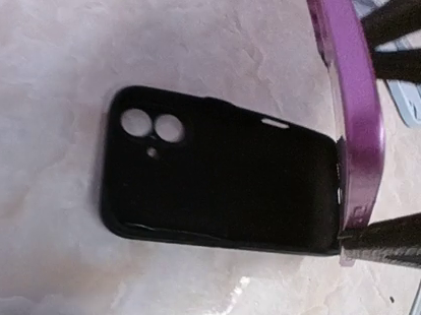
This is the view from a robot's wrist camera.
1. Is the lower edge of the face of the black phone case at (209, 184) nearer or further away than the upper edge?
nearer
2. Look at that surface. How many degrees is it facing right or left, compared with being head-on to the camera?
28 deg right
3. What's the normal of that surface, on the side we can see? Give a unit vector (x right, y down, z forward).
(0.44, -0.38, -0.81)
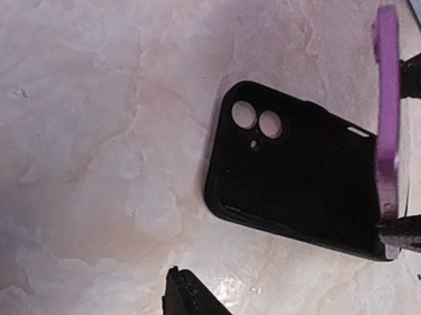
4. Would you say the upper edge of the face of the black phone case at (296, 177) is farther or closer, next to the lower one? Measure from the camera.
farther
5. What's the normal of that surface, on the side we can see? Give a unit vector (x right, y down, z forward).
(0.41, -0.24, -0.88)
